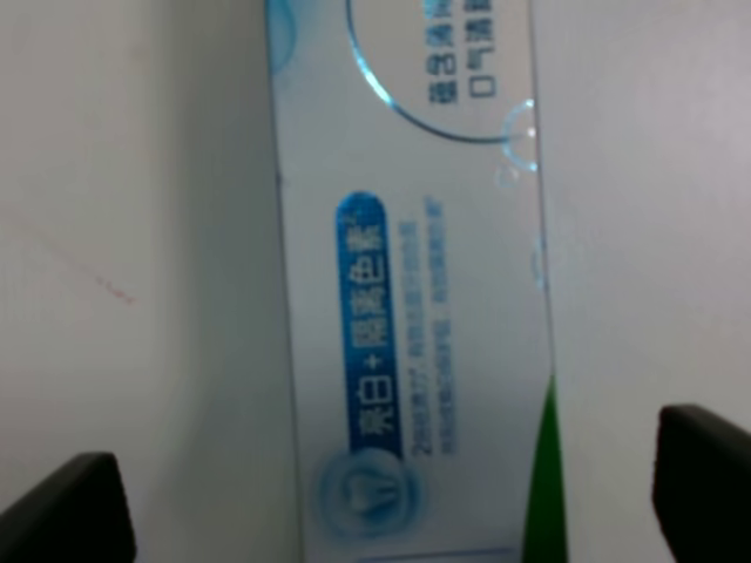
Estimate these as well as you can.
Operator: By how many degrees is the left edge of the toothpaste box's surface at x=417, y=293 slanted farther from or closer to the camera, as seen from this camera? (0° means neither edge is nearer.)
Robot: Closer to the camera by 4°.
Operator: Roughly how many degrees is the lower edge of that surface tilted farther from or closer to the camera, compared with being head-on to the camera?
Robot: Farther from the camera by 3°.
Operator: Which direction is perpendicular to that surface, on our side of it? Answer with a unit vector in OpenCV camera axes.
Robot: [0.01, 0.03, -1.00]
